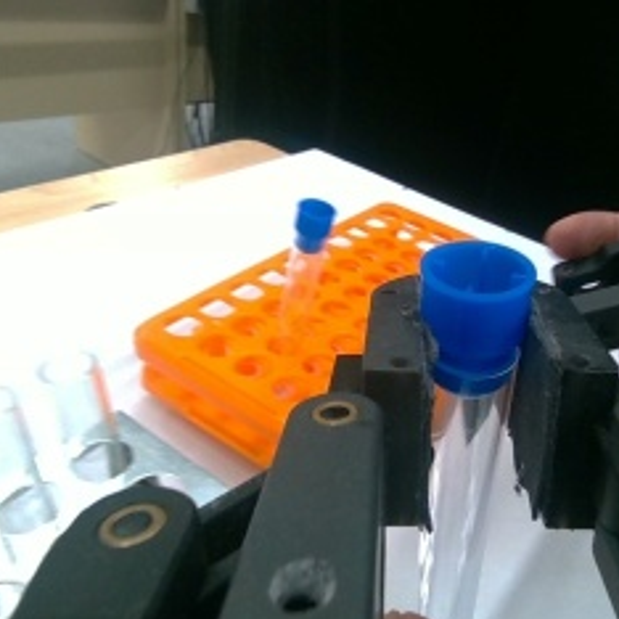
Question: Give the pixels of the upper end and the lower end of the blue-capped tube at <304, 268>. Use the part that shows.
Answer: <319, 199> and <289, 335>

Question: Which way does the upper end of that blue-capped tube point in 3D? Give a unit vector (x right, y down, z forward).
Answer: x=0.18, y=-0.73, z=-0.66

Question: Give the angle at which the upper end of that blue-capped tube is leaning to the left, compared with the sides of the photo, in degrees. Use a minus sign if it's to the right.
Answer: -13

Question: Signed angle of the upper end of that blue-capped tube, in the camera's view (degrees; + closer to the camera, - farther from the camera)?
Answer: 38

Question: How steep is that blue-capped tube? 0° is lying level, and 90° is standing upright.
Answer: 81 degrees

